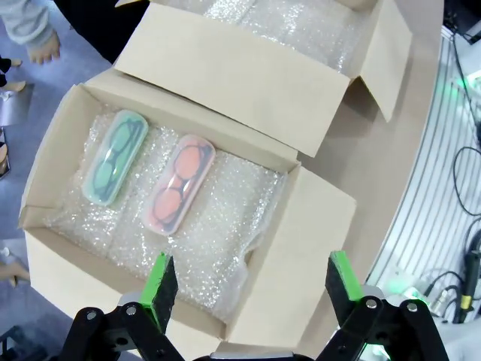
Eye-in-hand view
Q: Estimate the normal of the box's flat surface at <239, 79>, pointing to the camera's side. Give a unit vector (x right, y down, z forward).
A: x=-0.18, y=0.23, z=-0.96
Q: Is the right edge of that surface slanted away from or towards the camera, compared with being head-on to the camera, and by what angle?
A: 10 deg towards
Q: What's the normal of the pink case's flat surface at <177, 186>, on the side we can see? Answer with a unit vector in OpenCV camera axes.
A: x=0.01, y=-0.11, z=-0.99
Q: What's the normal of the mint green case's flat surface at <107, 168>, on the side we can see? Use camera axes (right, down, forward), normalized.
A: x=-0.02, y=-0.12, z=-0.99
